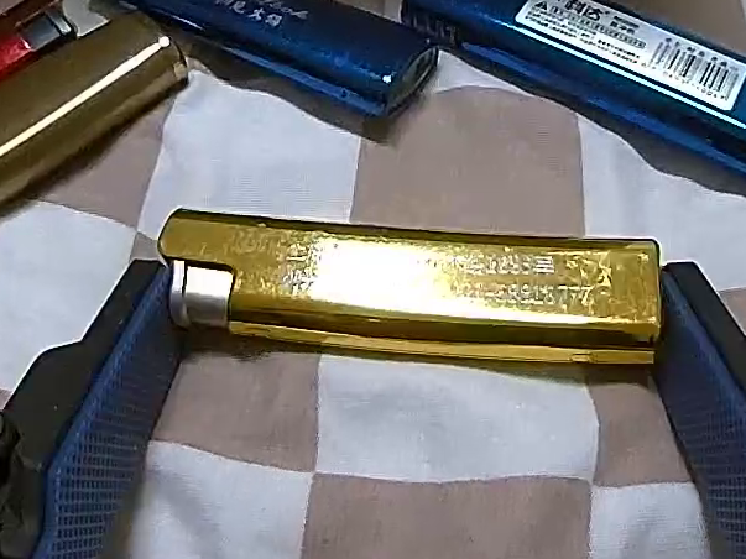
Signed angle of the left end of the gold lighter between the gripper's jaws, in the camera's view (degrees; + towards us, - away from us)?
-6
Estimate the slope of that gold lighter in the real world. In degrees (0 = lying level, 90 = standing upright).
0 degrees
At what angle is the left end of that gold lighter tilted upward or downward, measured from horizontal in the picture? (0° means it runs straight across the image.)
5 degrees up
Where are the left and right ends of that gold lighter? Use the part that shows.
[156, 262] and [660, 308]
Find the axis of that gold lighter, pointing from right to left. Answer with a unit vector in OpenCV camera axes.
(-0.99, -0.10, 0.14)
